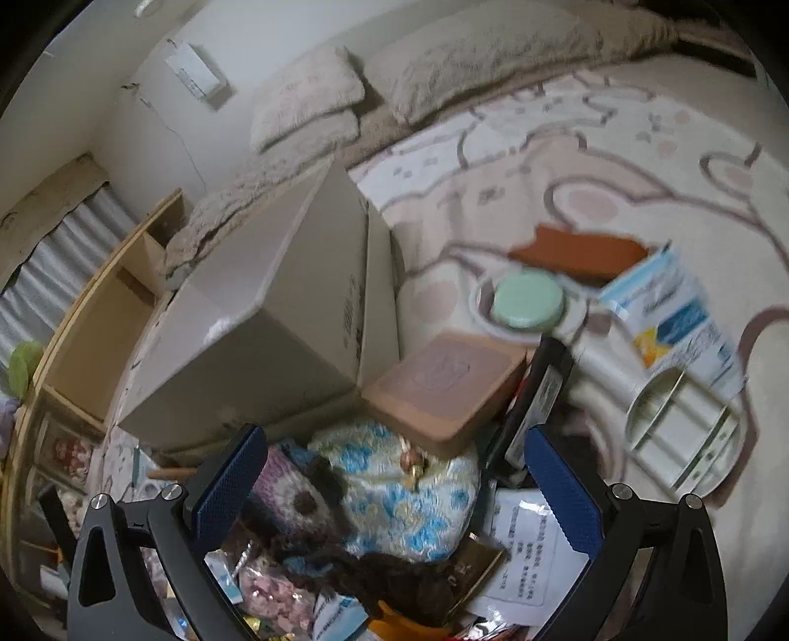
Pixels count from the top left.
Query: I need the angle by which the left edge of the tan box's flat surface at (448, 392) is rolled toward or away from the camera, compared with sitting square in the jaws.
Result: Away by 15 degrees
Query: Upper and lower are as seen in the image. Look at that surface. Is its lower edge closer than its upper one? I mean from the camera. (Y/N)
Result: Y
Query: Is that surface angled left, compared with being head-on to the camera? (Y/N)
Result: Y
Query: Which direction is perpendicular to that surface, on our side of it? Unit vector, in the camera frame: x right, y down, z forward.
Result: (-0.26, -0.86, -0.43)
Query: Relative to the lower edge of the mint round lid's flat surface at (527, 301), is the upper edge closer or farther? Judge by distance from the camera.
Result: Farther
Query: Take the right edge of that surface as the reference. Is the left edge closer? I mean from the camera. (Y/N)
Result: N
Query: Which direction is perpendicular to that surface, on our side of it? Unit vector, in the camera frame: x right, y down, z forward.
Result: (-0.50, -0.58, -0.64)
